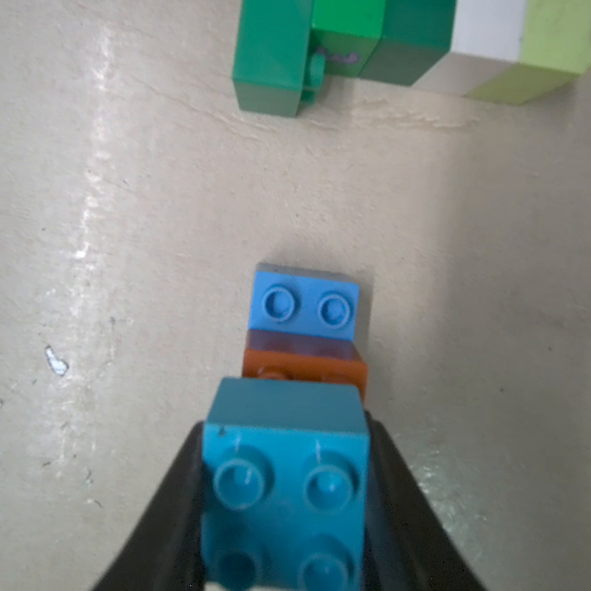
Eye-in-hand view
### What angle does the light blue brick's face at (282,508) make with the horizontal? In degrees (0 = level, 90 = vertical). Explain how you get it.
Normal (right, down, forward): [0.06, 0.13, -0.99]
Up: [0.08, 0.17, -0.98]
Result: 3°

